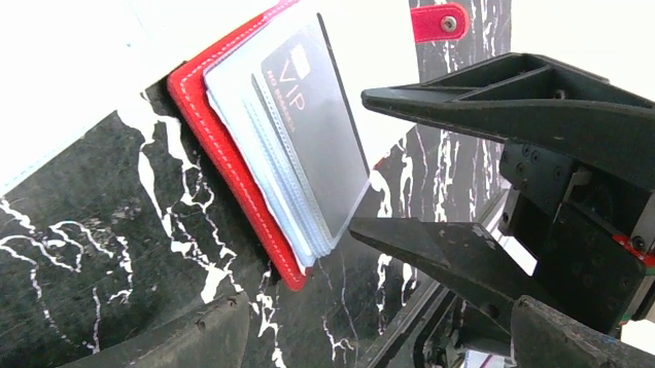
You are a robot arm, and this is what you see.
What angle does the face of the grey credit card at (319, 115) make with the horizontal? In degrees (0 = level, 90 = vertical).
2 degrees
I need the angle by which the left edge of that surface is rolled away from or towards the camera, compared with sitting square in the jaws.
towards by 65 degrees
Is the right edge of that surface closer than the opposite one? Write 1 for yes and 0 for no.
0
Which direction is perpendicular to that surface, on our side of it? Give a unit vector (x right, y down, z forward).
x=0.85, y=0.04, z=-0.53
